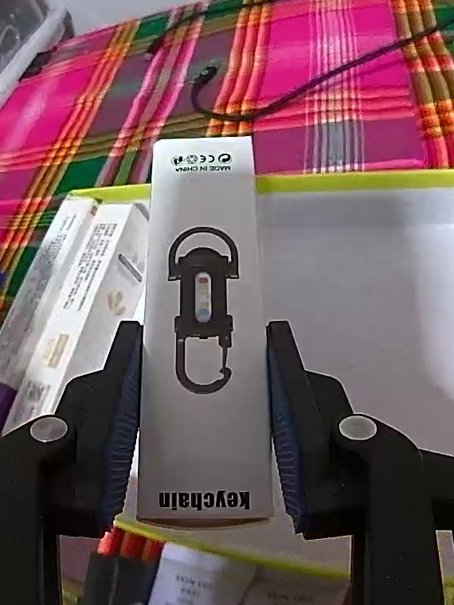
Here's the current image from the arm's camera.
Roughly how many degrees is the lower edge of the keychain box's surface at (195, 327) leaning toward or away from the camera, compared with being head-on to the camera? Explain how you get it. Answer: Normal (right, down, forward): [-0.03, -0.40, -0.92]
Result: 21° toward.
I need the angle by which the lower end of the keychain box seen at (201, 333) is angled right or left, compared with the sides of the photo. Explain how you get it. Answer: Ends: lower (204, 526); upper (198, 137)
Result: 1° right.
